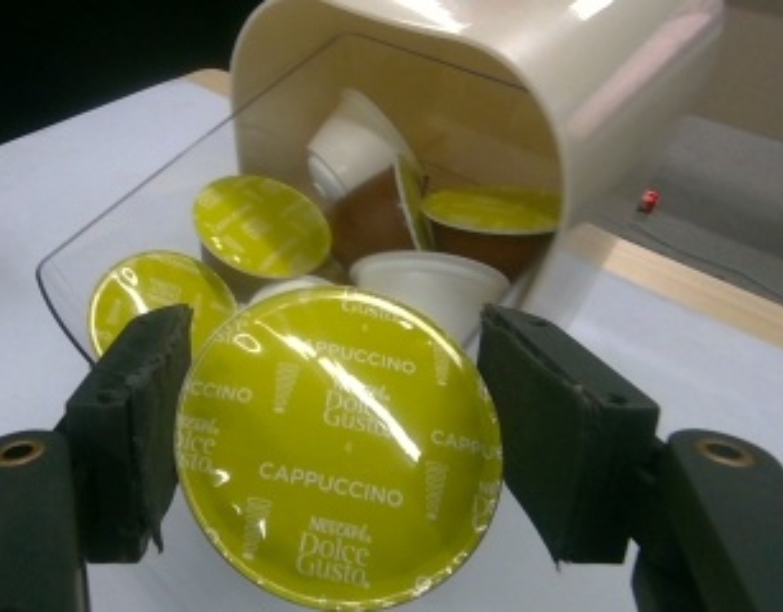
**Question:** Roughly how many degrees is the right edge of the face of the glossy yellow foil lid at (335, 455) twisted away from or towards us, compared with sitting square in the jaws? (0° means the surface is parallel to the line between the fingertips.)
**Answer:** 1 degree towards us

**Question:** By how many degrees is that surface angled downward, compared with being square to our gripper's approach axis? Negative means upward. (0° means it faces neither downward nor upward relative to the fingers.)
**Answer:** -33

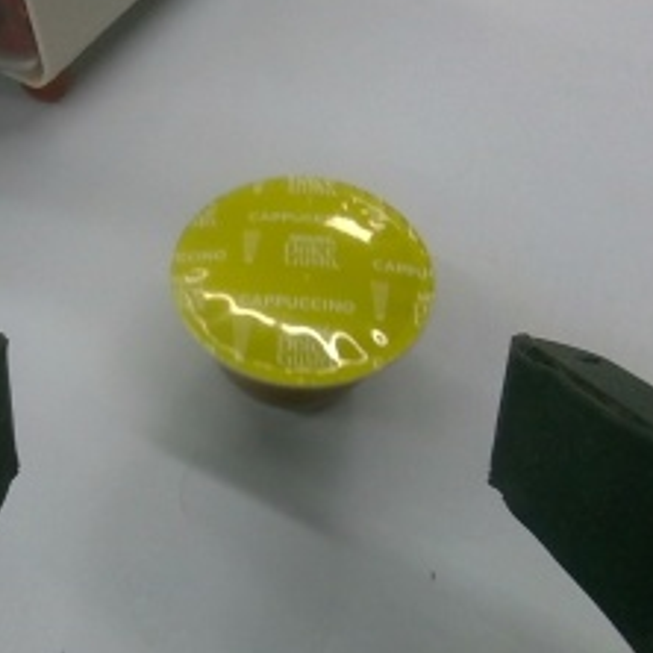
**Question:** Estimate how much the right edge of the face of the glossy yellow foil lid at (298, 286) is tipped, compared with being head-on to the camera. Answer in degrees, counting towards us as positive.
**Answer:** -5

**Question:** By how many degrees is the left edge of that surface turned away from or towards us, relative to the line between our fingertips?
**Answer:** 4 degrees away from us

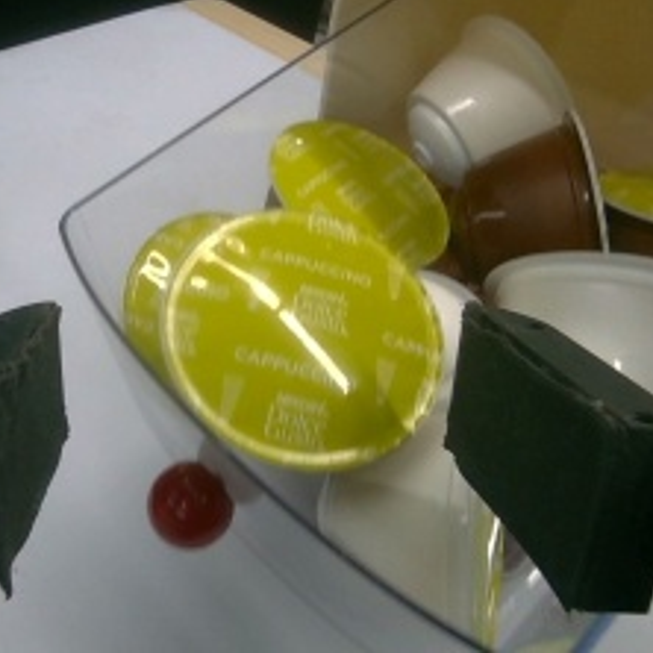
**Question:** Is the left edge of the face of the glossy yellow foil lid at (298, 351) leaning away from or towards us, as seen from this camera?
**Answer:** Towards us

